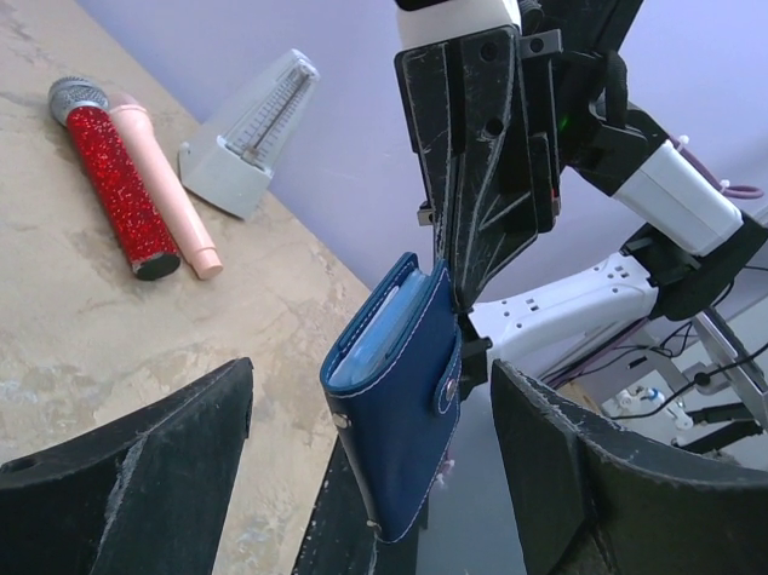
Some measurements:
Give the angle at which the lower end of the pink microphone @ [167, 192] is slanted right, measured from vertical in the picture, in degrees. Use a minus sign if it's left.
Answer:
28
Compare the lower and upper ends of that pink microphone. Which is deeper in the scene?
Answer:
Upper
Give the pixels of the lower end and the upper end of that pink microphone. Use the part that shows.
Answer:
[212, 276] and [115, 94]
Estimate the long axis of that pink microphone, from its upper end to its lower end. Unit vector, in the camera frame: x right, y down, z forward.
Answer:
[0.51, 0.84, -0.19]
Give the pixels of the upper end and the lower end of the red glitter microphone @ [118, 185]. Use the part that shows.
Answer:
[65, 78] and [163, 276]
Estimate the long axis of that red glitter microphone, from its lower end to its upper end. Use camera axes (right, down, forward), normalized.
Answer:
[-0.52, -0.80, 0.30]
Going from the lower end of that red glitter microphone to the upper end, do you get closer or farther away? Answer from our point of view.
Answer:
Farther away
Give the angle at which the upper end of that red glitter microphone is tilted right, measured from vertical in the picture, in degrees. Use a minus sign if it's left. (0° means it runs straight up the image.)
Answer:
-26
